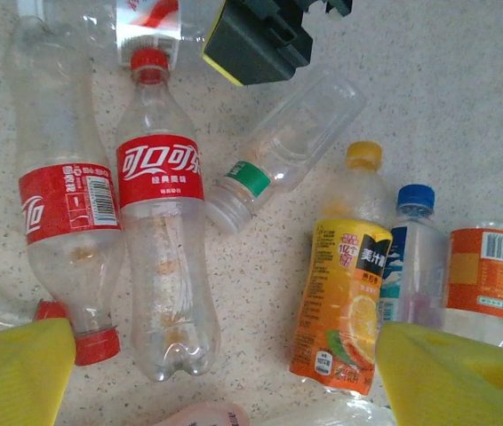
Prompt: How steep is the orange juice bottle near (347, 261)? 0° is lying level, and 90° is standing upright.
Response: 3°

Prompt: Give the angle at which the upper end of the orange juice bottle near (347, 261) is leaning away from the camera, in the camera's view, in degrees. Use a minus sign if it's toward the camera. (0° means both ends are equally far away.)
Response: 19

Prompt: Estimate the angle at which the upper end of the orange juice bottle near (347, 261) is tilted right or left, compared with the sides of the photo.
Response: right by 10°

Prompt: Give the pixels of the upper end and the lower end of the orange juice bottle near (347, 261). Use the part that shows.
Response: (367, 142) and (325, 385)

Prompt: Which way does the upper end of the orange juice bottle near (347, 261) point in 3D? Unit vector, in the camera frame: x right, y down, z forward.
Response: [0.26, -0.89, 0.37]

